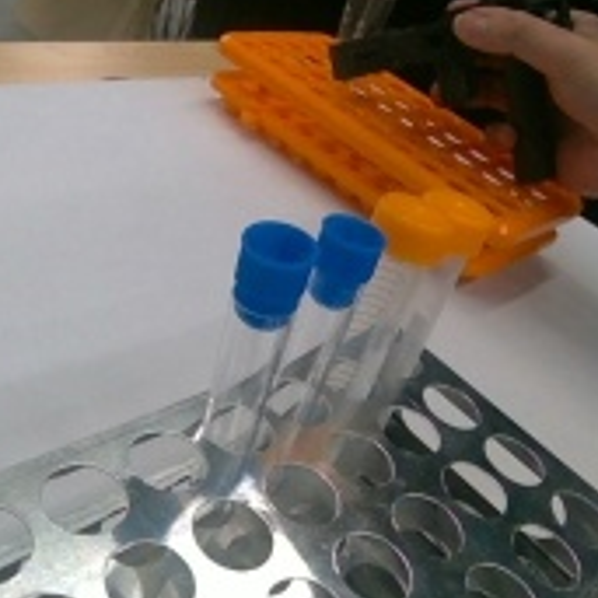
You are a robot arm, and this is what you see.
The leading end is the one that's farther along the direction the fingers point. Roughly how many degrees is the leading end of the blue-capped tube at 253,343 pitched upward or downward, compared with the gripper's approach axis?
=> 60° down
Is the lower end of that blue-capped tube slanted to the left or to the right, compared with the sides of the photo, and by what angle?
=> 14° left
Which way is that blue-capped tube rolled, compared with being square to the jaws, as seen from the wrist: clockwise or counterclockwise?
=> CW
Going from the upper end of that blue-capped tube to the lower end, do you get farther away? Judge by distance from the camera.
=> yes
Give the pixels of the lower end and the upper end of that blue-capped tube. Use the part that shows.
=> 222,465 and 283,223
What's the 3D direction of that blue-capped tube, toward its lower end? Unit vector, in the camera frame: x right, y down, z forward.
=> (-0.21, 0.68, 0.70)
